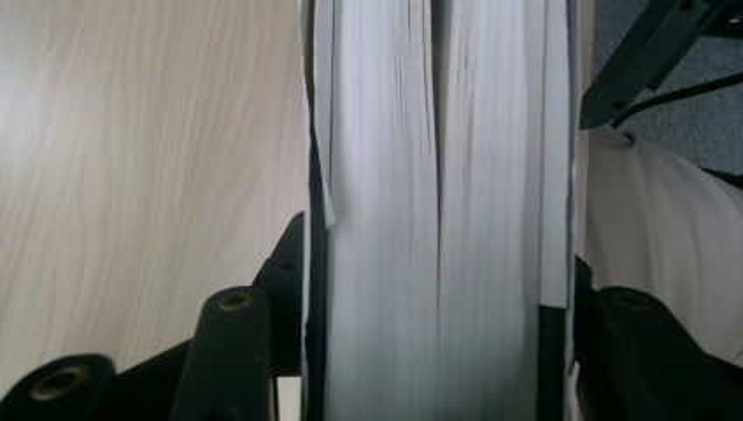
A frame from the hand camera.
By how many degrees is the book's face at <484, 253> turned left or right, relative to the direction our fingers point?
4° left.

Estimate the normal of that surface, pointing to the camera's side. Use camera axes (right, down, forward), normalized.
x=-0.06, y=-0.07, z=-1.00

